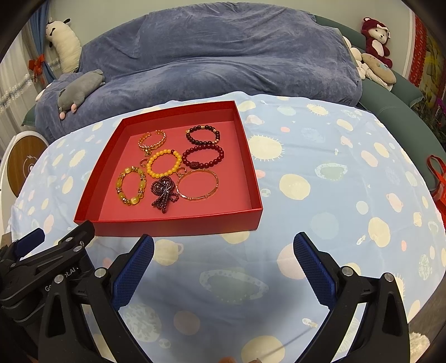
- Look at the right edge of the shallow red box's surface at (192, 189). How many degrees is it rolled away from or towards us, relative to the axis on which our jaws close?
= 3 deg towards.
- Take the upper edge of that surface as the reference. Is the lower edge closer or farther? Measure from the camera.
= Closer.
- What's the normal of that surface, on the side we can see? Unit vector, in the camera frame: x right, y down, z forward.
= (-0.06, -0.61, -0.79)
